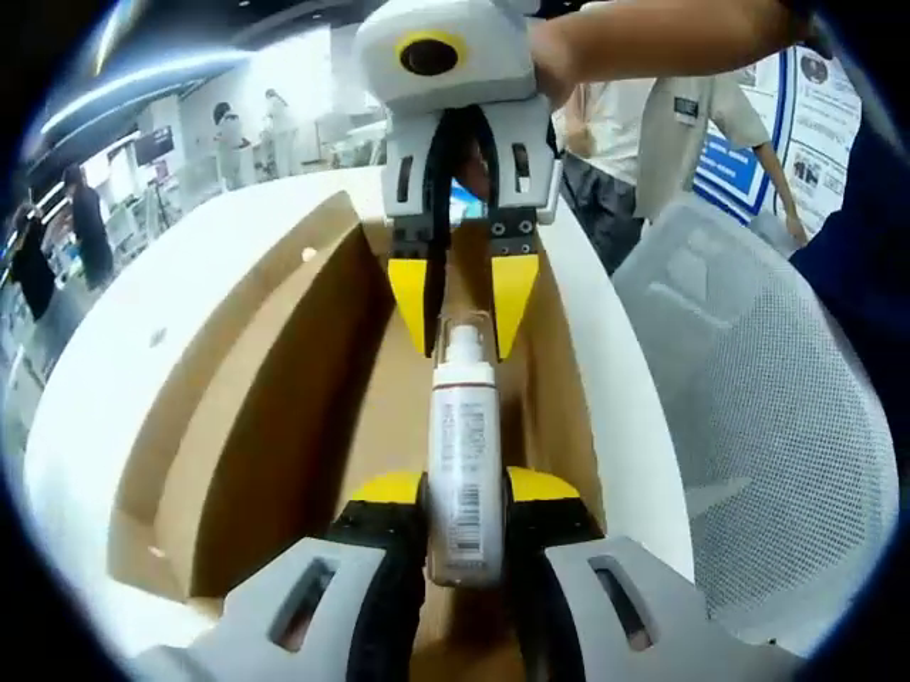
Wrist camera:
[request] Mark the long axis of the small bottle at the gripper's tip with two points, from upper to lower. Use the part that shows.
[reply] <464, 323> and <465, 586>
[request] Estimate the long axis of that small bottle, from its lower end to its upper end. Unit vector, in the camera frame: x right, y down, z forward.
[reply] x=0.02, y=-0.81, z=0.59
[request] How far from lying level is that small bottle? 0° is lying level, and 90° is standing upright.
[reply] 8°
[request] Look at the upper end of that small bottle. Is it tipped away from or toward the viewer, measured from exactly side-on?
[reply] away from the viewer
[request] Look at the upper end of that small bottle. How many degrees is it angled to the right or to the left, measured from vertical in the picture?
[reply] 0°
